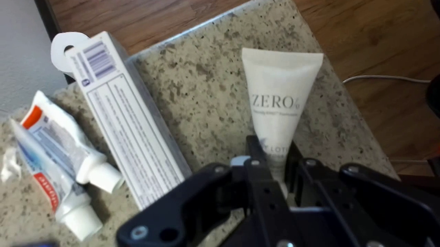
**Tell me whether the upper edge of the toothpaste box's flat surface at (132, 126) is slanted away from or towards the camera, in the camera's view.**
Away.

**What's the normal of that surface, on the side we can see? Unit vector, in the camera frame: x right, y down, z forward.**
(-0.04, -0.18, -0.98)

